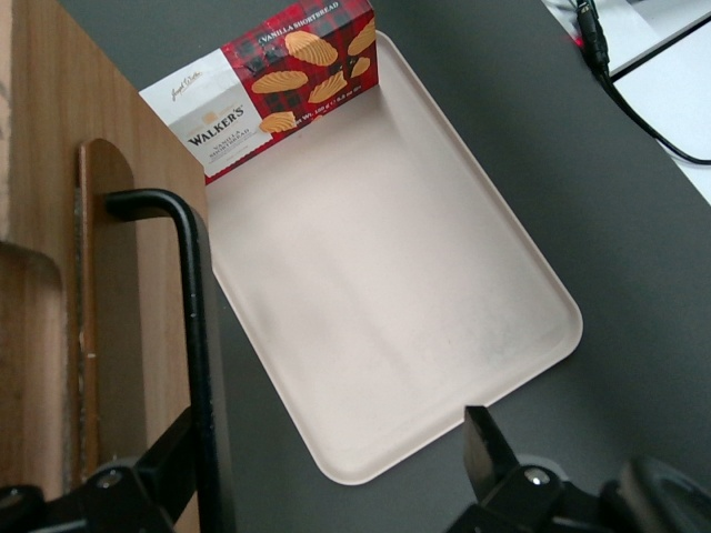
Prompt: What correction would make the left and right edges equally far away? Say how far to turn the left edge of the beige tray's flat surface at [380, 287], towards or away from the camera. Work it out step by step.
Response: Normal (right, down, forward): [-0.06, -0.17, -0.98]
Result: 0 degrees

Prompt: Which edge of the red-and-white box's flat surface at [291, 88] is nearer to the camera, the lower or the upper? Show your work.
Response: Normal (right, down, forward): [0.49, 0.84, -0.23]
Result: the upper edge

